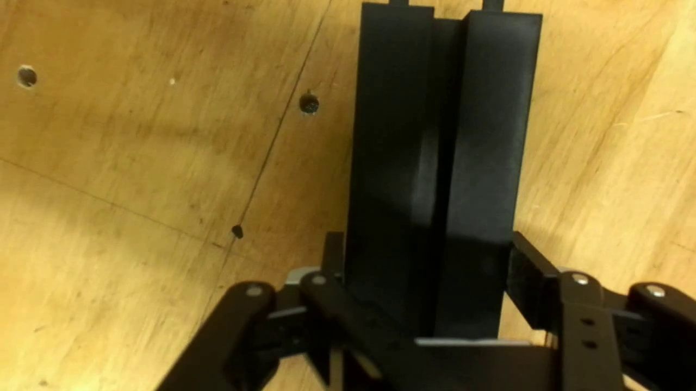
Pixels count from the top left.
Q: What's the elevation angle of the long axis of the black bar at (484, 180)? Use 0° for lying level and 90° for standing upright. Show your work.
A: Ends: lower (466, 341); upper (504, 9)
Axis, upper to lower (right, down, forward): (-0.06, 0.99, 0.15)
Up: (0.00, 0.06, -1.00)
Result: 5 degrees
